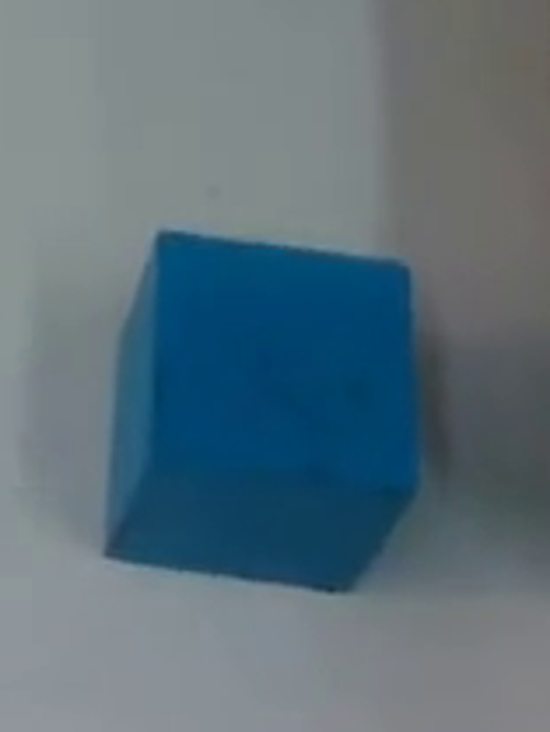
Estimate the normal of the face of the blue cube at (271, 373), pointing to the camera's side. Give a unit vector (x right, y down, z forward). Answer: [0.21, -0.46, -0.86]
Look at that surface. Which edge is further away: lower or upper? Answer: the upper edge
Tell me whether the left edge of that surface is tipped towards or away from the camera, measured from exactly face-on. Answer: towards
